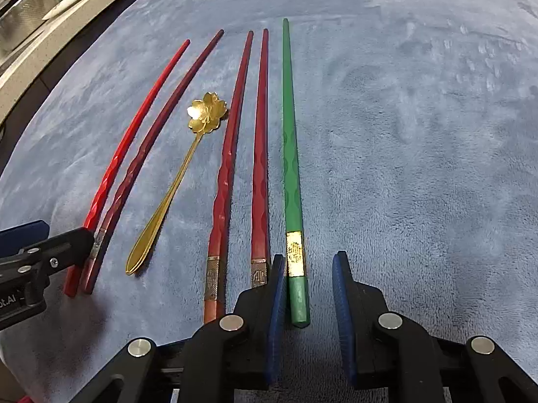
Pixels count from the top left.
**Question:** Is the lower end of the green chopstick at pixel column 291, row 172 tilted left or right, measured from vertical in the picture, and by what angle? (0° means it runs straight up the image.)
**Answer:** right by 3°

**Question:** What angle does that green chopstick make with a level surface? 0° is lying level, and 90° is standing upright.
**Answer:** 1°

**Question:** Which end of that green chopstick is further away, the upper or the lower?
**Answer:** the upper end

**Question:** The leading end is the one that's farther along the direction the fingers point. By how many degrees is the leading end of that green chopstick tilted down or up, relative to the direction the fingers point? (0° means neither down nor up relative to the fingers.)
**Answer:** up by 42°

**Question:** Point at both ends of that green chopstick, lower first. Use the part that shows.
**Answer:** column 300, row 327 and column 285, row 18

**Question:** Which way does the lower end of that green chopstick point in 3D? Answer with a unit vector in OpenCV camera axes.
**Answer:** x=0.00, y=0.85, z=-0.52

